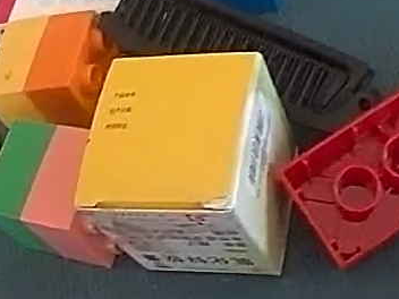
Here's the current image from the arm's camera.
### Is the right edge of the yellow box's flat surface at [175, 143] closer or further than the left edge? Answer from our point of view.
Closer

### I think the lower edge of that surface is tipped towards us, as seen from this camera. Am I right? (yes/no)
Yes

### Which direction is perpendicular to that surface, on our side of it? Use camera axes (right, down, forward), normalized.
x=-0.33, y=-0.45, z=-0.83

